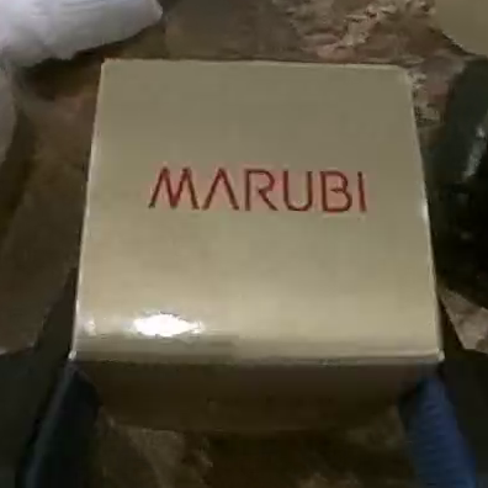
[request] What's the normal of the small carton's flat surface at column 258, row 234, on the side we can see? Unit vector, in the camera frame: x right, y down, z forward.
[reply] [0.00, -0.32, -0.95]
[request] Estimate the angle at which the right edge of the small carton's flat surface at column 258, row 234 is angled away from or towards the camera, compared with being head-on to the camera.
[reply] away from the camera by 1°
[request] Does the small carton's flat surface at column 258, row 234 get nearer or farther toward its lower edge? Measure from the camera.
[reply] nearer
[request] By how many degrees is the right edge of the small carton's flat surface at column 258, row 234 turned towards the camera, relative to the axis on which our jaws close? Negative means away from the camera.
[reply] 1
